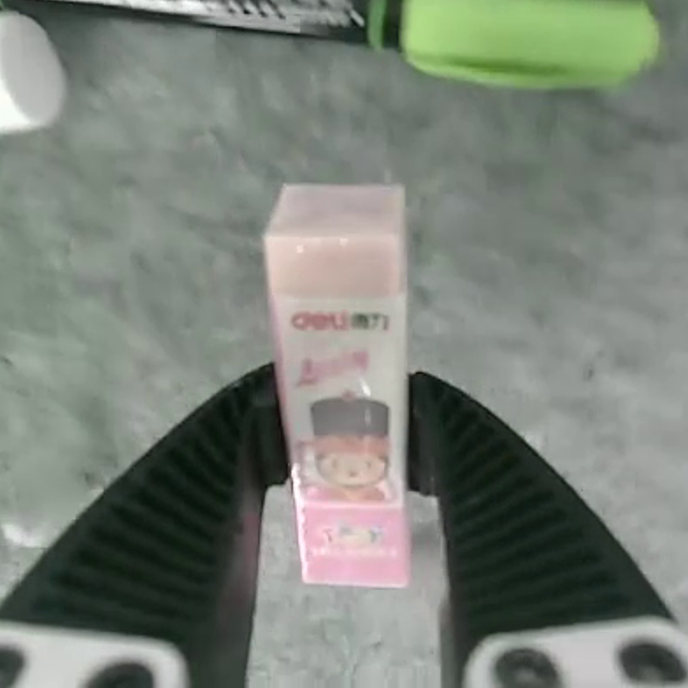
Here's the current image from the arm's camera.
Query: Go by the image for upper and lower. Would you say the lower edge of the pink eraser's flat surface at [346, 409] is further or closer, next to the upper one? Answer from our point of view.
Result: Further.
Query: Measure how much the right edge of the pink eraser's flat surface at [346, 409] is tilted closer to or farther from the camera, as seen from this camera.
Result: Closer by 5°.
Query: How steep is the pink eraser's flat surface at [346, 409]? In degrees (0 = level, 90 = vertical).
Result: 5°.
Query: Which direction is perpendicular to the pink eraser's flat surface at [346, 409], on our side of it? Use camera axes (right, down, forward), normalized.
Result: x=-0.08, y=0.58, z=-0.81
